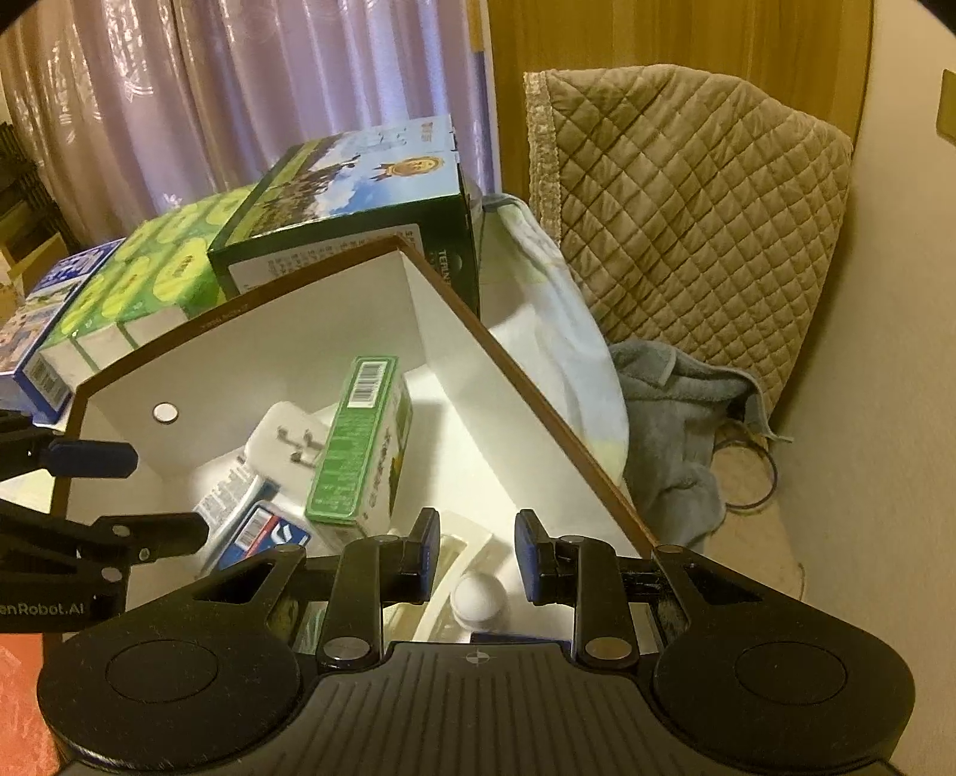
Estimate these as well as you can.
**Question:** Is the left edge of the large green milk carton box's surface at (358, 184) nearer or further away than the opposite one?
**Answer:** Further away

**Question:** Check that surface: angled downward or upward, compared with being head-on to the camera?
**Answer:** Up

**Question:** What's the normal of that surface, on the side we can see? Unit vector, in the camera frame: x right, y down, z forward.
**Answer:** x=-0.09, y=-0.65, z=-0.75

